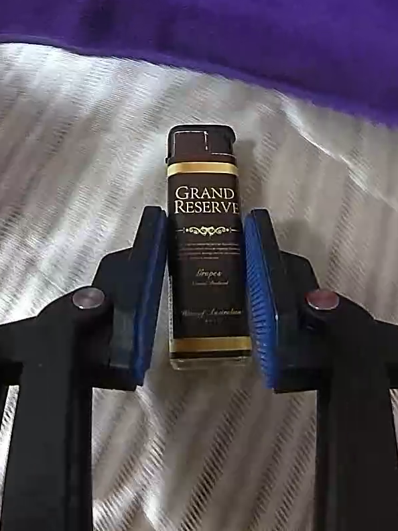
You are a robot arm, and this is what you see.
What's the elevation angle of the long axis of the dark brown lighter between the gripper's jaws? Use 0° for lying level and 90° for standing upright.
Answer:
6°.
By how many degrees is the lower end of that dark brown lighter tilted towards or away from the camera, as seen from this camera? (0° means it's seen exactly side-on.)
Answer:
13° towards the camera.
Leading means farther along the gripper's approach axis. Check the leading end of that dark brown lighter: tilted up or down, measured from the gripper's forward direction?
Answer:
Up.
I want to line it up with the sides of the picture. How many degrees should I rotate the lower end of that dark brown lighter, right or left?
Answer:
Turn it 1° left.
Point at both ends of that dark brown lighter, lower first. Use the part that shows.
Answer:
[209, 367] and [202, 125]
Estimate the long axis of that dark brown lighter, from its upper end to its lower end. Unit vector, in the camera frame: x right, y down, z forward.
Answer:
x=0.02, y=0.99, z=-0.17
